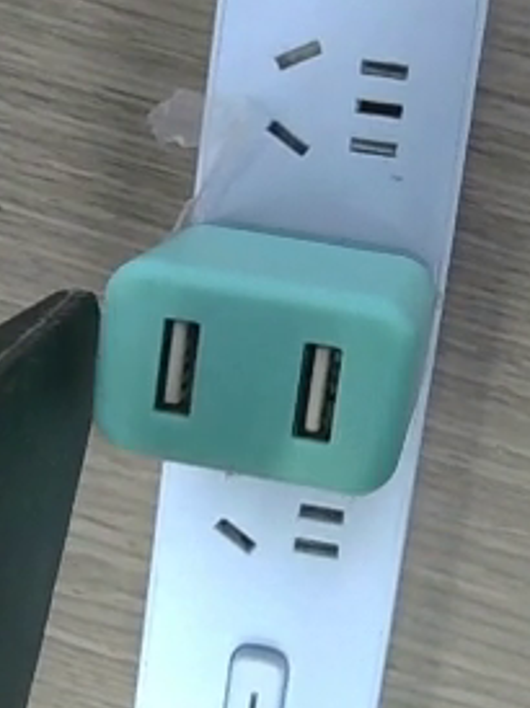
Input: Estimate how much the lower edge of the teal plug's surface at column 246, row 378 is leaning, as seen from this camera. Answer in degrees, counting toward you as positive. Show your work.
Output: Normal (right, down, forward): (-0.19, 0.22, -0.96)
Result: -14
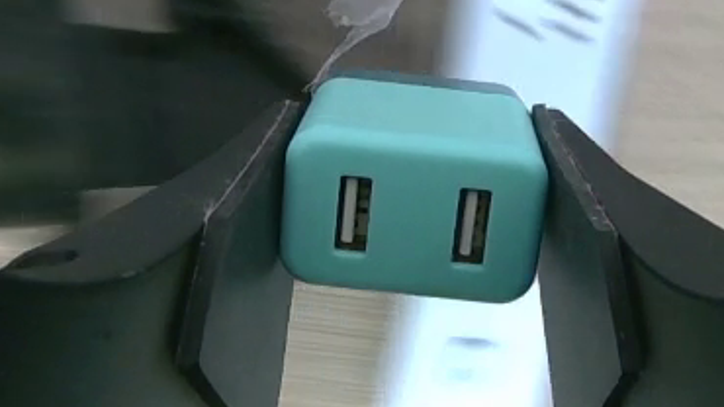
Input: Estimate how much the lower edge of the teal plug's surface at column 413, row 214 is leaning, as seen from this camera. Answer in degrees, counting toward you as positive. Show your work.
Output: Normal (right, down, forward): (-0.10, 0.38, -0.92)
Result: -23
